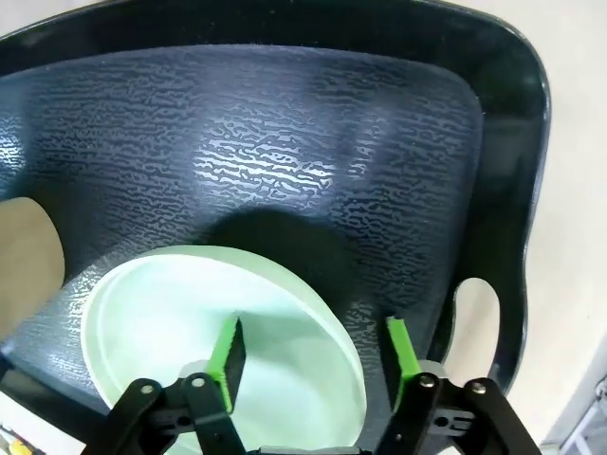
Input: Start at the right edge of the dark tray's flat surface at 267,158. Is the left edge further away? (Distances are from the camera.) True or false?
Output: True
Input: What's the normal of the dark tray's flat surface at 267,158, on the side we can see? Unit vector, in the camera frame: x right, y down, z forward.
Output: x=-0.12, y=0.29, z=-0.95
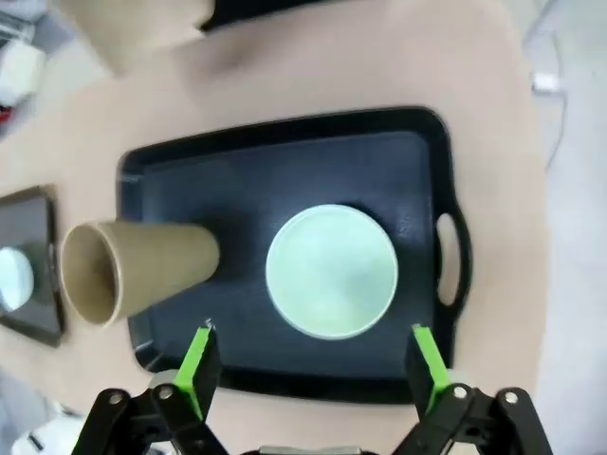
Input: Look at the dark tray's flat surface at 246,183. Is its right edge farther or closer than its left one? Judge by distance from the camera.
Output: Closer
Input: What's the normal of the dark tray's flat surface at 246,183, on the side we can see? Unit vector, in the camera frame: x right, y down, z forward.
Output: x=-0.29, y=0.03, z=-0.96
